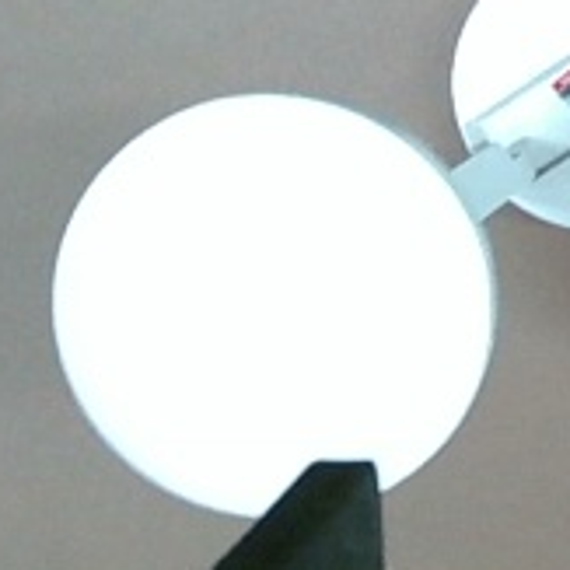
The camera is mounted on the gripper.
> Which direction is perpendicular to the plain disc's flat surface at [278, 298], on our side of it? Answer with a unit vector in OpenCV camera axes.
x=-0.32, y=0.24, z=-0.92
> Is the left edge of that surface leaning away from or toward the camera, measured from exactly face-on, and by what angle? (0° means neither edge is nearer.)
Away by 19°
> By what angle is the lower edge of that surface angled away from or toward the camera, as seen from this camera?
Away by 15°
